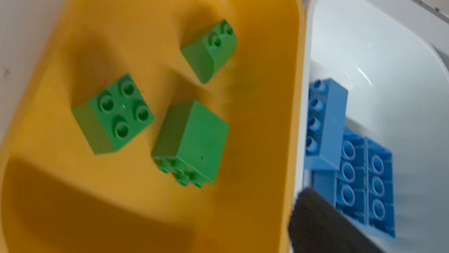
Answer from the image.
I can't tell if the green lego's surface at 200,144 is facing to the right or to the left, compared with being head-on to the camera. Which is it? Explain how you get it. Normal (right, down, forward): (0.61, -0.12, -0.78)
Result: Right
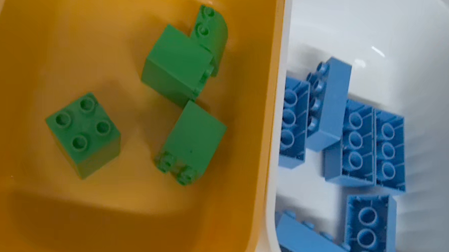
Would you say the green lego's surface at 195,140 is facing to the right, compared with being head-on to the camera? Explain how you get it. Normal (right, down, forward): (0.34, -0.35, -0.87)
Result: Yes
